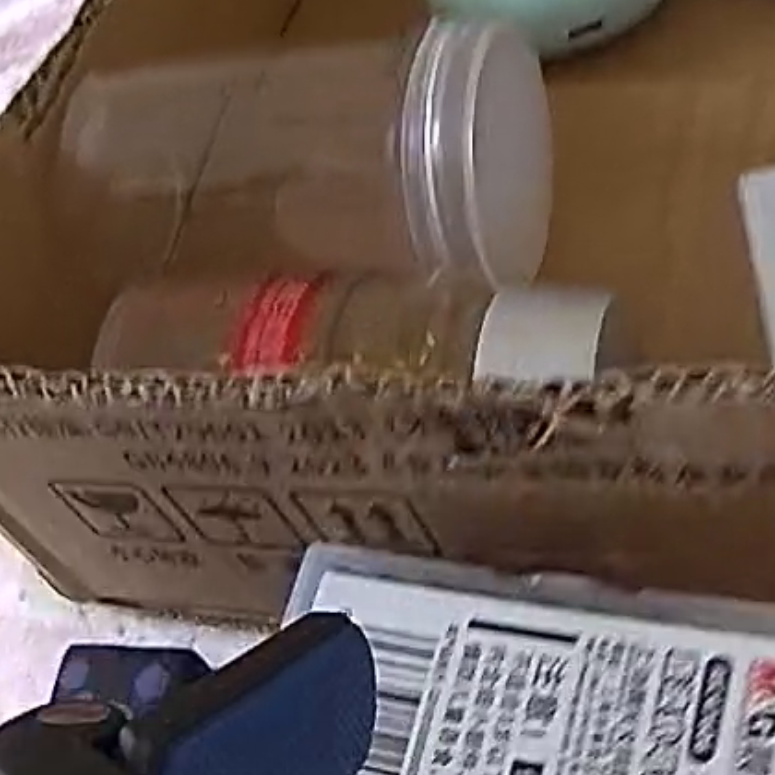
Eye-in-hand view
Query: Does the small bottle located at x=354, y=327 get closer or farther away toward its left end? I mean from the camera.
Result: Farther away.
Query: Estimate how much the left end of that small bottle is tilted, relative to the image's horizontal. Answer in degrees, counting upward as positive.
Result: 2
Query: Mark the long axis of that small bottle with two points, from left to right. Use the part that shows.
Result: x=93, y=318 and x=617, y=336
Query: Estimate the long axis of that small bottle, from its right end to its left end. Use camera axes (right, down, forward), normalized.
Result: x=-0.94, y=-0.04, z=0.34
